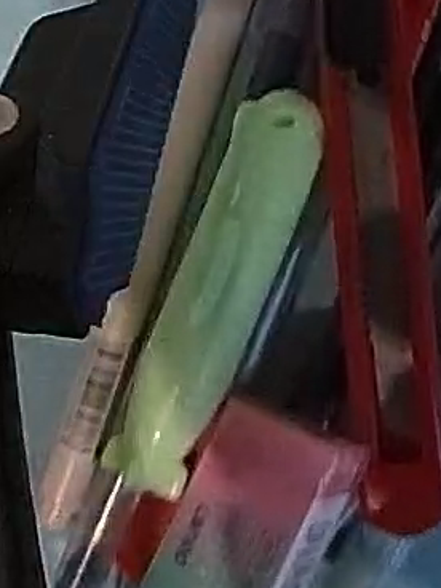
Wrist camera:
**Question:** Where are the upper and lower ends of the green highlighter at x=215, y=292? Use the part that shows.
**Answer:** x=296, y=91 and x=133, y=487

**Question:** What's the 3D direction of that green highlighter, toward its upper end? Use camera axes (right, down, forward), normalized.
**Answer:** x=0.36, y=-0.91, z=-0.20

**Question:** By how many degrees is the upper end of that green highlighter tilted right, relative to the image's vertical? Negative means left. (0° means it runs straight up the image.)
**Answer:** 22

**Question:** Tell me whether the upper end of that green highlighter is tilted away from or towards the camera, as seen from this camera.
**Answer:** towards the camera

